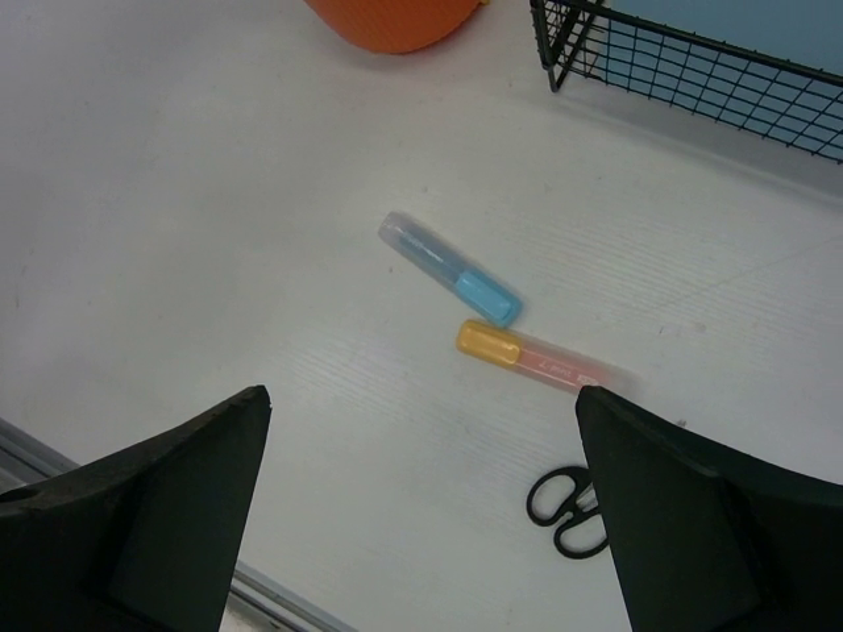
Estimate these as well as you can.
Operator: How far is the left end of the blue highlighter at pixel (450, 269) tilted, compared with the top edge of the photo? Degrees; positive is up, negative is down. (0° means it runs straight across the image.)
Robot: 37
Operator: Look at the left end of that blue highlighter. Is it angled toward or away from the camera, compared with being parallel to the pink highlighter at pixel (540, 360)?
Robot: Away.
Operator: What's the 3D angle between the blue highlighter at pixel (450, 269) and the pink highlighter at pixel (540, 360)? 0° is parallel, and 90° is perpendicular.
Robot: 26°.
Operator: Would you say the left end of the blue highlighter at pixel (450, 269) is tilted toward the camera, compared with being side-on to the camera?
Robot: No.
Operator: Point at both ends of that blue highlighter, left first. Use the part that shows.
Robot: (384, 219) and (515, 318)
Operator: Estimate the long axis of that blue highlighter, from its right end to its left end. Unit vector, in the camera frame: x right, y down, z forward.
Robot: [-0.69, -0.58, 0.44]
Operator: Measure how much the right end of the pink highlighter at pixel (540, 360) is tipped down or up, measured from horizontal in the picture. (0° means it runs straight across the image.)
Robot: 17° down.
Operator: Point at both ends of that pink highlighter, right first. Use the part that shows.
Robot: (629, 387) and (457, 335)
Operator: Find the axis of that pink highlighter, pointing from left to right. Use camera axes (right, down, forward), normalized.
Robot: [0.94, 0.28, -0.19]
